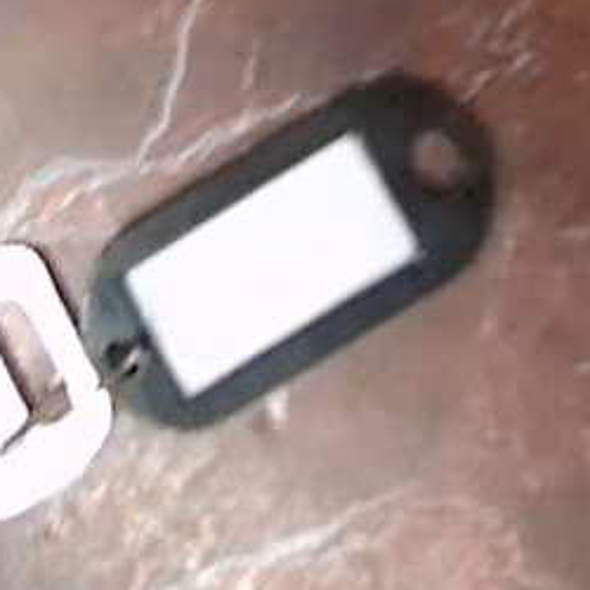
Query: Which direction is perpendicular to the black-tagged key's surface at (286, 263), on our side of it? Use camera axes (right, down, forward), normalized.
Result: x=-0.09, y=0.28, z=-0.95
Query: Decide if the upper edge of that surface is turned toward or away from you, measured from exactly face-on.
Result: Toward.
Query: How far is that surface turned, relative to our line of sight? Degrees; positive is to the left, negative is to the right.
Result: 6
